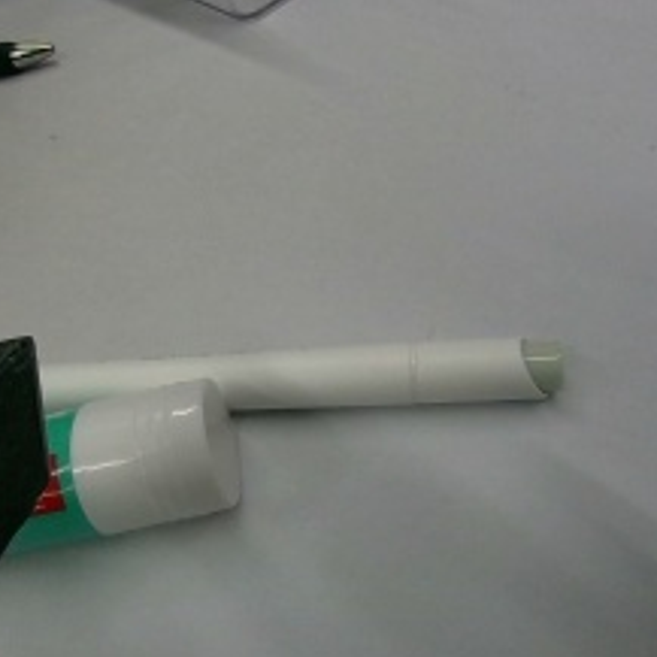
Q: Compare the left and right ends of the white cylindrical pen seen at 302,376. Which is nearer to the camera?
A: the right end
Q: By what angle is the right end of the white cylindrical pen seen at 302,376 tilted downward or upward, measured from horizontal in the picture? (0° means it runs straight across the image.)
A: upward by 1°
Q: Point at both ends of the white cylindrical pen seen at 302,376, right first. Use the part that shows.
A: 563,372 and 40,379
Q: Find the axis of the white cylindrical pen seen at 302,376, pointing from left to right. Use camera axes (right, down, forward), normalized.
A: x=0.99, y=-0.03, z=-0.14
